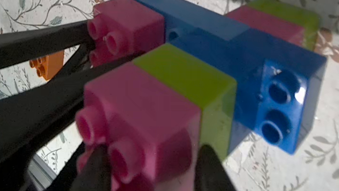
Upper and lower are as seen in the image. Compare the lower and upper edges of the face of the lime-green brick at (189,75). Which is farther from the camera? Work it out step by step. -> Normal (right, down, forward): (0.08, -0.78, -0.62)
Result: the upper edge
